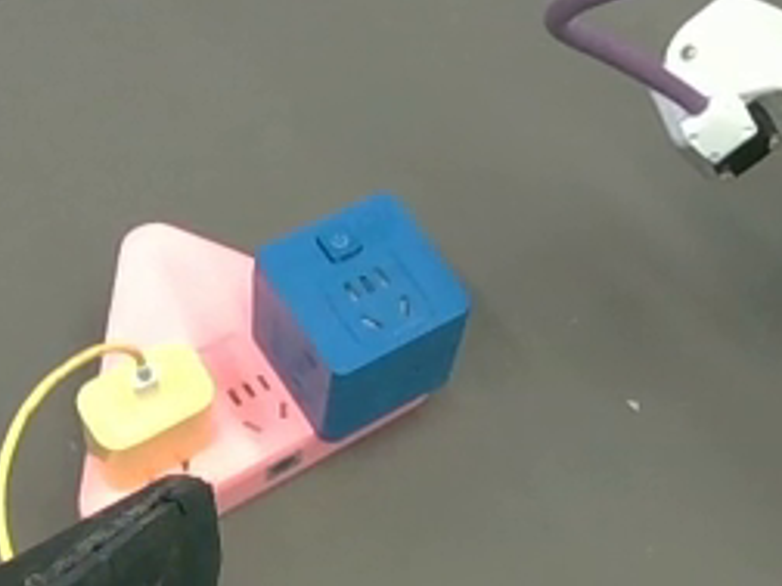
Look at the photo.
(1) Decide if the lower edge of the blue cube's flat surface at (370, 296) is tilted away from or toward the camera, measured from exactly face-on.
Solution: Toward the camera.
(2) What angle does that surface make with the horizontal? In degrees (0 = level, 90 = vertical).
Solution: 13 deg.
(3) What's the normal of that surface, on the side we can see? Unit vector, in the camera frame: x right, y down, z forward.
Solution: x=0.10, y=-0.50, z=-0.86
